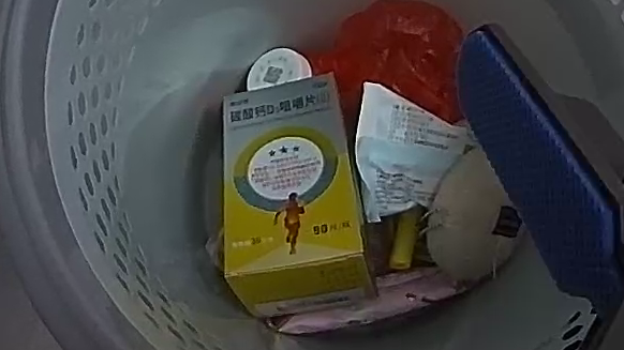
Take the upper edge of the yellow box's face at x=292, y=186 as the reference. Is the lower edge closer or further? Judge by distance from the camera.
Closer.
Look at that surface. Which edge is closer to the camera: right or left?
Right.
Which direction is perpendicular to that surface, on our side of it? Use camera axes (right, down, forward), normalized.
[-0.15, -0.48, -0.86]
